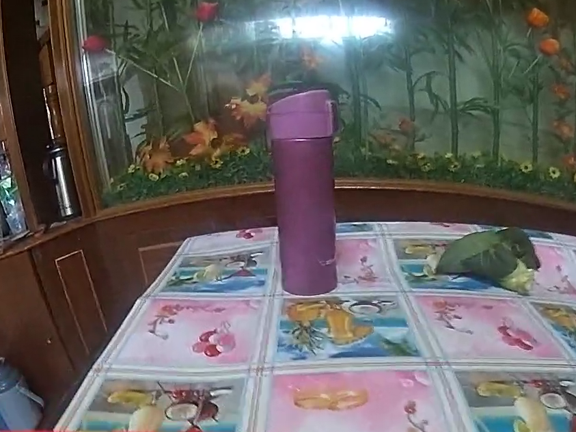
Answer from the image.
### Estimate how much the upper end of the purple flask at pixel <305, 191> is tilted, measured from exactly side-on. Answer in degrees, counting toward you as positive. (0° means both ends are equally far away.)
12

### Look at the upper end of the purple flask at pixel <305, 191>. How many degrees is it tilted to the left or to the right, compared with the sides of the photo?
2 degrees to the left

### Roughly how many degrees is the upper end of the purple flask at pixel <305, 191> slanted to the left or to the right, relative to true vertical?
1 degree to the right

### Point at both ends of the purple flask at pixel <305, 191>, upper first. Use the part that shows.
<301, 90> and <309, 294>

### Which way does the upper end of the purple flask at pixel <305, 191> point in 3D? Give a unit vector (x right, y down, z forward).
x=-0.05, y=-0.97, z=-0.24

